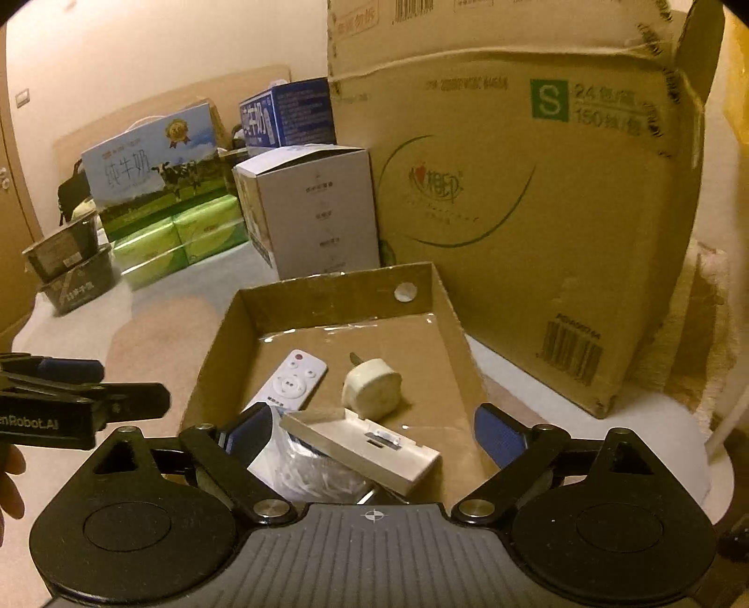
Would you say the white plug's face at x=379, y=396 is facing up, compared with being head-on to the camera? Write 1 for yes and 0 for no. 0
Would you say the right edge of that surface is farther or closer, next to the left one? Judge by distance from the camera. farther
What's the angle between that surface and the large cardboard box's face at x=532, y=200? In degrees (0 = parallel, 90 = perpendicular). 87 degrees
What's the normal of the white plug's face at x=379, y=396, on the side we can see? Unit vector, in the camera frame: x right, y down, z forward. [0.60, 0.36, -0.71]
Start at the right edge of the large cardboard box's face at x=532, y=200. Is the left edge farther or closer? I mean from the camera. farther
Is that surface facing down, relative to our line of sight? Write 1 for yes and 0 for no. 1
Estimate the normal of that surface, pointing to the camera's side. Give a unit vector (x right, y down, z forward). [-0.81, 0.39, -0.43]
